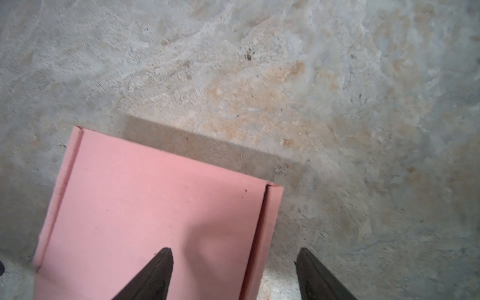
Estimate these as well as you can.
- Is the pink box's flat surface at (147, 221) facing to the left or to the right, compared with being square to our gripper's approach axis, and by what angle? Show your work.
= Normal (right, down, forward): (-0.11, -0.19, -0.98)
Fingers: (-0.06, -0.39, 0.92)
Result: To the left by 12 degrees
